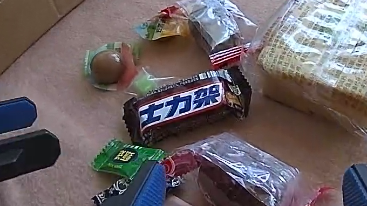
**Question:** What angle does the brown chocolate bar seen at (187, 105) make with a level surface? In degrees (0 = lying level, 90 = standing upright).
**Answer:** 2°

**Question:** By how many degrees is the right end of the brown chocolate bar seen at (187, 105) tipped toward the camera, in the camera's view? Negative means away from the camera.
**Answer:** -3

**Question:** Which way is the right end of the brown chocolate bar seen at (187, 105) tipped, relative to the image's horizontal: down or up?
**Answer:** up

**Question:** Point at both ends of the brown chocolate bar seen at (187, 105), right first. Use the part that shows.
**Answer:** (248, 81) and (127, 129)

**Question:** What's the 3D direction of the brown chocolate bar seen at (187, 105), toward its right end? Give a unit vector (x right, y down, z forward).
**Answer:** [0.93, -0.36, 0.04]

